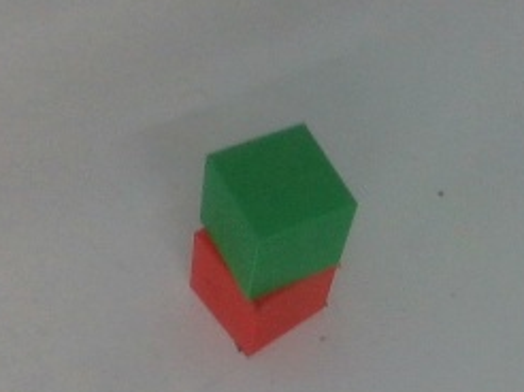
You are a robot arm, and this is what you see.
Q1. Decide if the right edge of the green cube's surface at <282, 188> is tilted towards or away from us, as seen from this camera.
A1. away from us

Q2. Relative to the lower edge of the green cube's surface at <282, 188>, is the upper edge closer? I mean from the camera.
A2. no

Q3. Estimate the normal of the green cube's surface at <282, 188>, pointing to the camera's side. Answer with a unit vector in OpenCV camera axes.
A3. [0.13, -0.56, -0.82]

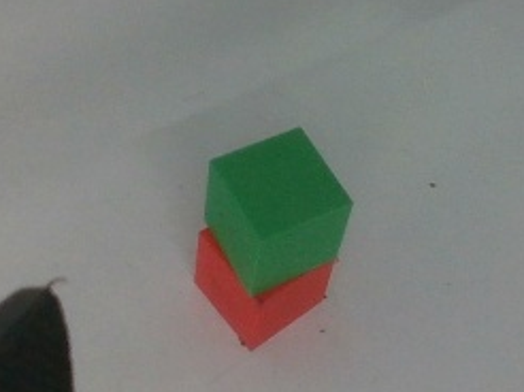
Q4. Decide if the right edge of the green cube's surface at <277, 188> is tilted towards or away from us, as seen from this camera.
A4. away from us

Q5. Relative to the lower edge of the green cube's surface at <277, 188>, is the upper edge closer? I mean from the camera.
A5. no

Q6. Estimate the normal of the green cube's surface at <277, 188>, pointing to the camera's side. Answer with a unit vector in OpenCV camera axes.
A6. [0.12, -0.54, -0.83]

